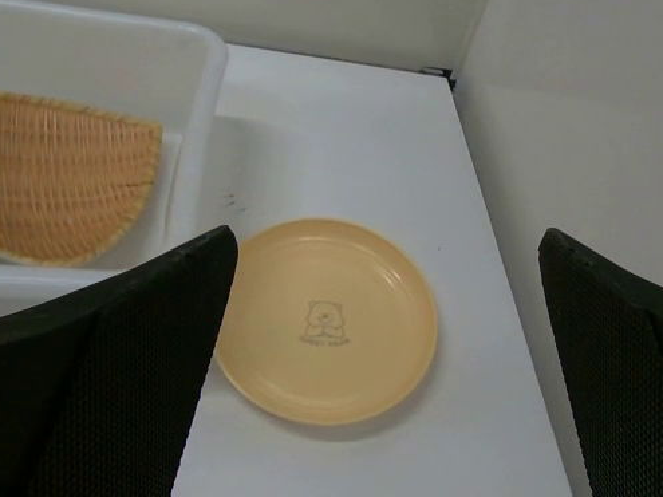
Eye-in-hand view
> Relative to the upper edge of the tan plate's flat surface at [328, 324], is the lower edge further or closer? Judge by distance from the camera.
closer
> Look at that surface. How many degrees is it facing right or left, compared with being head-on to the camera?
10 deg right
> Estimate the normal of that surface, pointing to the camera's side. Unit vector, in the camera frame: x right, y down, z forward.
[0.15, -0.58, -0.80]
